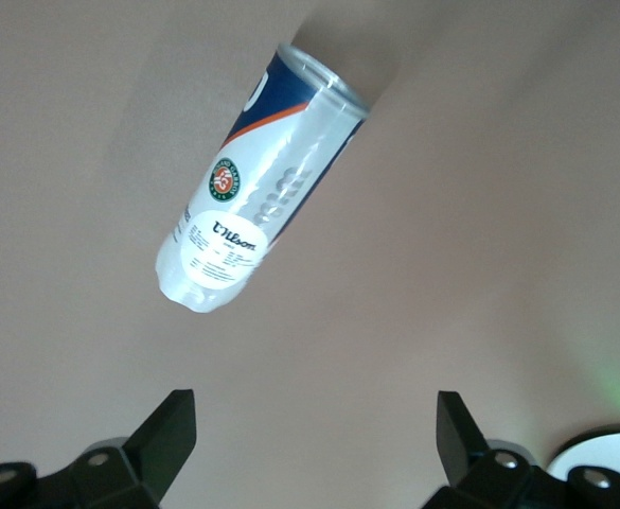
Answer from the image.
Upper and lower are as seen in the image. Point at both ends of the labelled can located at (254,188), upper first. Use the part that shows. (330,69) and (180,304)
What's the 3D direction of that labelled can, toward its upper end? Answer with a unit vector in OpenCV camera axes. (0.55, -0.71, -0.43)
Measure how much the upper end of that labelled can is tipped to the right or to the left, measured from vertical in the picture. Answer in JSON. {"direction": "right", "degrees": 33}
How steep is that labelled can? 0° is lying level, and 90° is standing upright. 1 degree
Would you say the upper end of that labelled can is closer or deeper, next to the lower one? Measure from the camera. Closer
